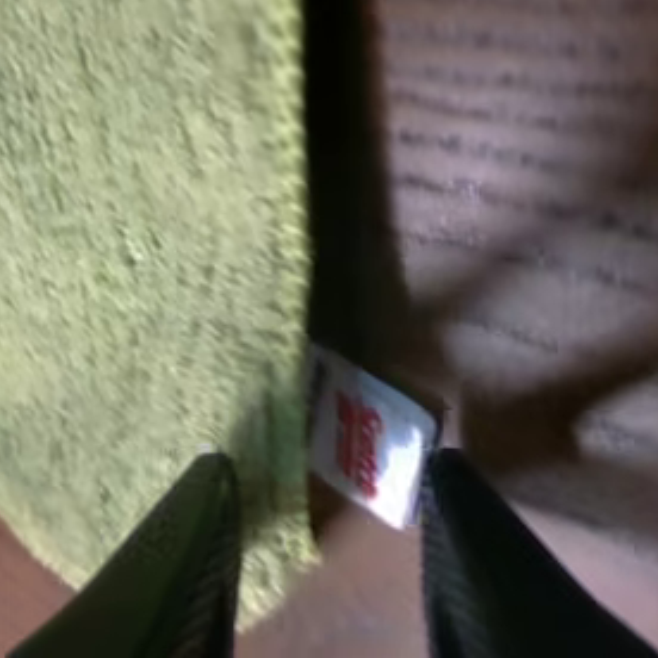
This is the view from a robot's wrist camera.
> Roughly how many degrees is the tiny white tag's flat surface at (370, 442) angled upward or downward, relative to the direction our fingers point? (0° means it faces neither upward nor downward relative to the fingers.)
3 deg down
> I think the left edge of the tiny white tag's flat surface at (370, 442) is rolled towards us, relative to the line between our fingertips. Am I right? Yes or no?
no
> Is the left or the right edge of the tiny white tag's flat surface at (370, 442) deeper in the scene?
left
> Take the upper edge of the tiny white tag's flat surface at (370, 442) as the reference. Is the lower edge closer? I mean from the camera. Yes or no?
no
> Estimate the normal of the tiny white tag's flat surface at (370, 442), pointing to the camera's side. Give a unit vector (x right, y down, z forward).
(-0.46, 0.51, -0.73)
